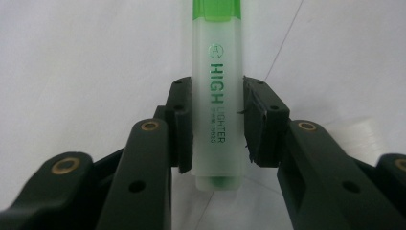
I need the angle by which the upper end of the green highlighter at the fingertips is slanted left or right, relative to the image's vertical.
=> right by 2°
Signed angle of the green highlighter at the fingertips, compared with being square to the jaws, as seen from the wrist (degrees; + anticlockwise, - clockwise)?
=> -3
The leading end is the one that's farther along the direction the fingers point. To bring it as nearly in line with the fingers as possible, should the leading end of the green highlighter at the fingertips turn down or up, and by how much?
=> turn it down by 70°
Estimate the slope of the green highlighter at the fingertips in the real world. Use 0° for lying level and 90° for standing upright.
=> 2°
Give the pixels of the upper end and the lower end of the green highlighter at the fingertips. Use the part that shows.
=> 220,0 and 212,189
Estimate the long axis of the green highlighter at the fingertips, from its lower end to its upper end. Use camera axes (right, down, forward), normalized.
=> [0.04, -1.00, 0.04]
